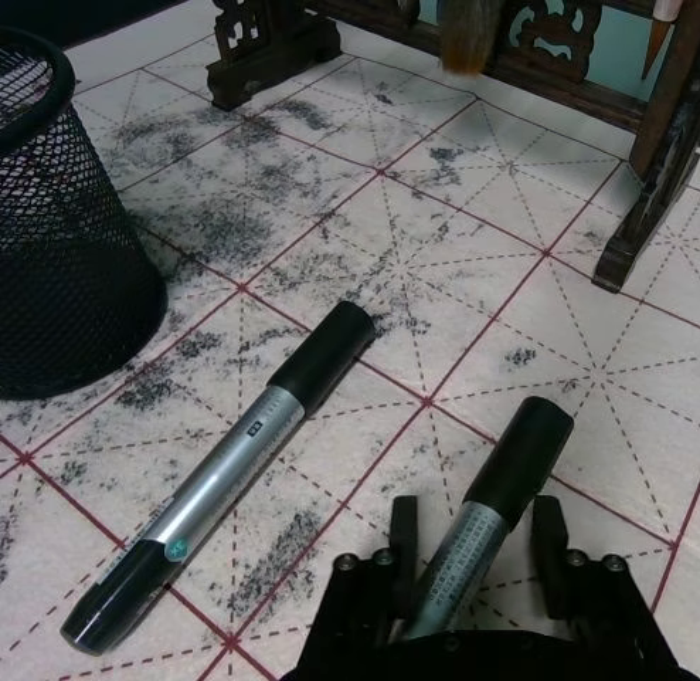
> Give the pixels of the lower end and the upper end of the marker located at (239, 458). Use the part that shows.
(78, 649) and (362, 310)
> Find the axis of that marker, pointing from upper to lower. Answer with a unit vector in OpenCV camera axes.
x=-0.56, y=0.69, z=-0.46
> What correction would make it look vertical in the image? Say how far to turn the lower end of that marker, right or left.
turn it right by 40 degrees
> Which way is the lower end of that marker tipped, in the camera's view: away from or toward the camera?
toward
